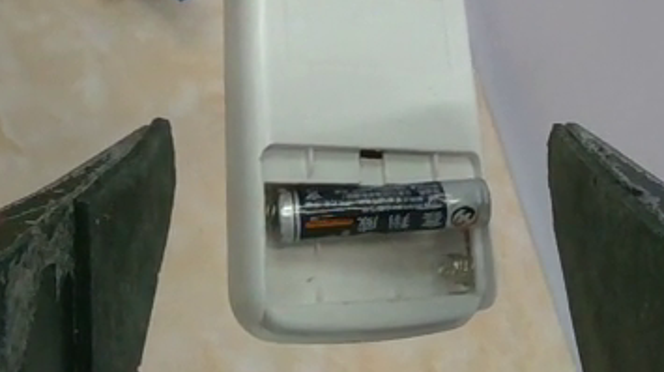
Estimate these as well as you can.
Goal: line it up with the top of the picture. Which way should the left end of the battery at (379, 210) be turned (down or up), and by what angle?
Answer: turn it 3° up
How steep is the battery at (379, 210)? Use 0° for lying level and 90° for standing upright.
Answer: 23°
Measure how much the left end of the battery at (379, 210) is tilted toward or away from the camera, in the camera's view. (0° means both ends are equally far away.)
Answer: 22° toward
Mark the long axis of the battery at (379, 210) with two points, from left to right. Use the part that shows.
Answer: (268, 215) and (490, 205)
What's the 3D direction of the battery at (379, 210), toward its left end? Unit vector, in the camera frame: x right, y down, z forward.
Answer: [-0.95, 0.03, -0.31]
